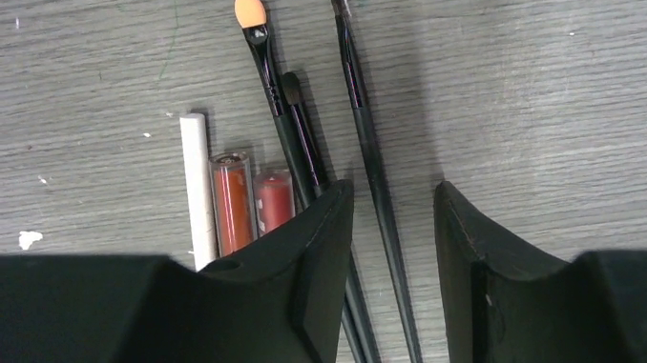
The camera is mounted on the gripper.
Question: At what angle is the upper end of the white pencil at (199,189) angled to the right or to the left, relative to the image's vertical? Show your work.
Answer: Ends: upper (191,113); lower (206,268)
Result: Left by 6 degrees.

